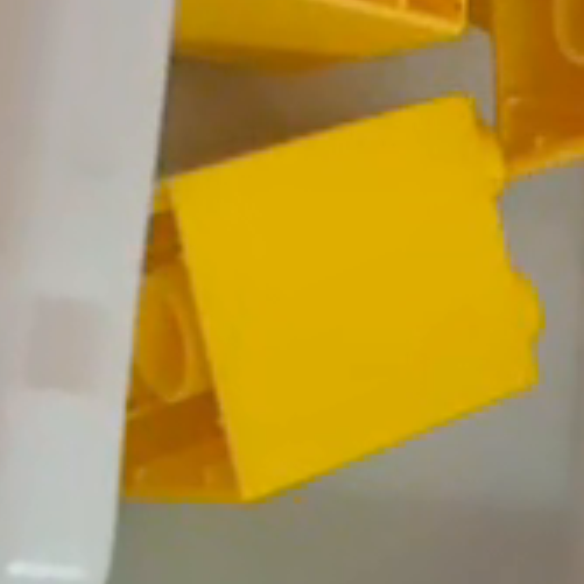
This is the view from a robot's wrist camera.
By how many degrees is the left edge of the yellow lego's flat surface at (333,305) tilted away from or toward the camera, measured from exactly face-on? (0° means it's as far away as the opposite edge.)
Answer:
Toward the camera by 30 degrees
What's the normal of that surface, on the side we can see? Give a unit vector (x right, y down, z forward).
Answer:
(0.48, -0.05, -0.87)
